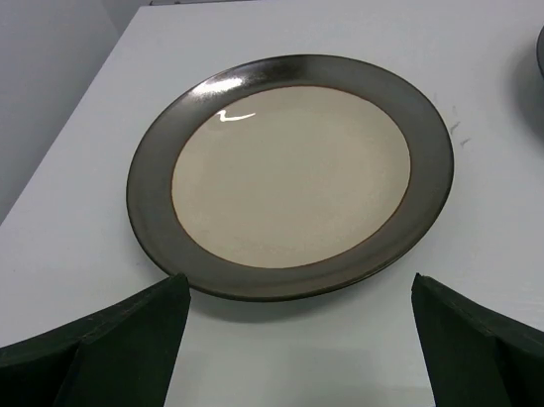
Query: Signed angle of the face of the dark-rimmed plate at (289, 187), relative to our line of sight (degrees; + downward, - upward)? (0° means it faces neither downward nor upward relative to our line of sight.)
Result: -40
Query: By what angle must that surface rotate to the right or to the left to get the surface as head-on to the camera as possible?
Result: turn it 11 deg to the right
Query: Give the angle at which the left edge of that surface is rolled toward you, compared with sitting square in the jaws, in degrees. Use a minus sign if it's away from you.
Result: -5
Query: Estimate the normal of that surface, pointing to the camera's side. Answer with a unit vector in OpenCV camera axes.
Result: [-0.18, -0.61, -0.77]
